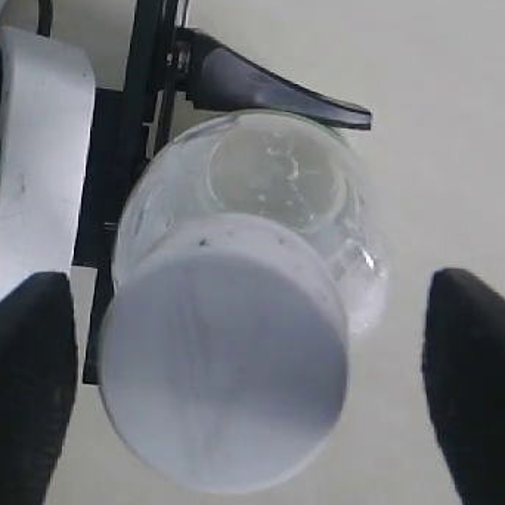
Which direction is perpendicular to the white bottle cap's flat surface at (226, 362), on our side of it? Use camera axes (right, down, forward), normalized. [-0.05, 0.21, -0.98]
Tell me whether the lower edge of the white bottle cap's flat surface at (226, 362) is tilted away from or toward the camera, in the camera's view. Away
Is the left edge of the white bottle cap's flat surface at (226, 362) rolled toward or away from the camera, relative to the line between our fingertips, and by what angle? Away by 5 degrees
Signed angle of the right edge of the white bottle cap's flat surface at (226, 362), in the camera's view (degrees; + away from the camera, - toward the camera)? -5
